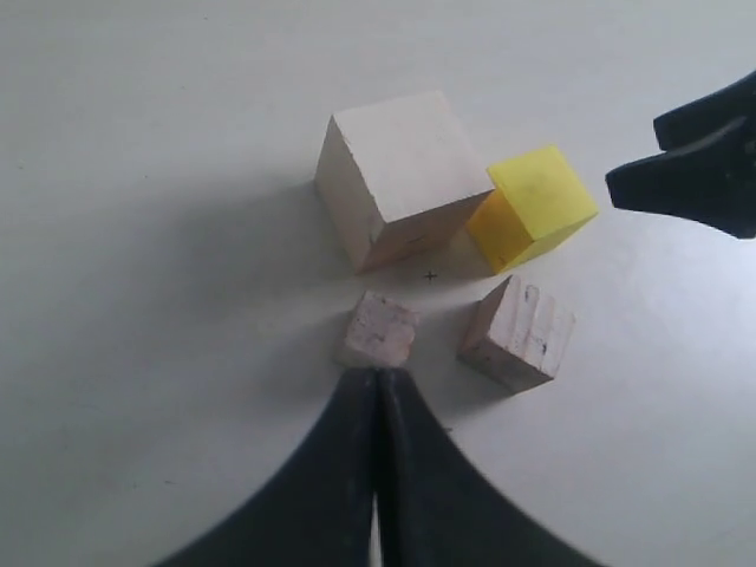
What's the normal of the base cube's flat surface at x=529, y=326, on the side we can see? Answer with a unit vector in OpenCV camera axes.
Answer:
(0.26, -0.37, -0.89)
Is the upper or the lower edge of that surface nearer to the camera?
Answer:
lower
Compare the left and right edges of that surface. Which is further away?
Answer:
right
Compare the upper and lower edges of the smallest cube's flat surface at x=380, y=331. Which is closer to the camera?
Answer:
lower
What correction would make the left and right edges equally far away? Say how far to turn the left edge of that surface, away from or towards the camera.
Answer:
turn it 14 deg away from the camera
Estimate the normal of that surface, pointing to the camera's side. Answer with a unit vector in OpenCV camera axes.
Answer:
(0.23, -0.34, -0.91)
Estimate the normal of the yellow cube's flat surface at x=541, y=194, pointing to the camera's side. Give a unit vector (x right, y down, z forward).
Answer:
(0.24, -0.36, -0.90)
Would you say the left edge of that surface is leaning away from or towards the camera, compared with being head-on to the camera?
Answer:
towards
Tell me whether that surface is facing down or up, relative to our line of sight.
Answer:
up
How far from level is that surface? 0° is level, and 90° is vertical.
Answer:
0 deg
